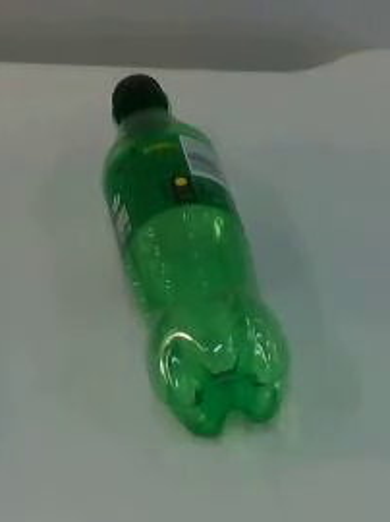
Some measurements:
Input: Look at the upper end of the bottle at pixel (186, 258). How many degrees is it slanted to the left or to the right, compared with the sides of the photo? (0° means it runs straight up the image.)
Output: To the left by 16°
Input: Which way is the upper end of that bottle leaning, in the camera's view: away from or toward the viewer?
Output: Away from the viewer
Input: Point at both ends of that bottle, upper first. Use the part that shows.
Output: (133, 75) and (235, 429)
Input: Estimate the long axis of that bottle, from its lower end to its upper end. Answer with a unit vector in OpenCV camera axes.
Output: (-0.20, -0.68, 0.71)
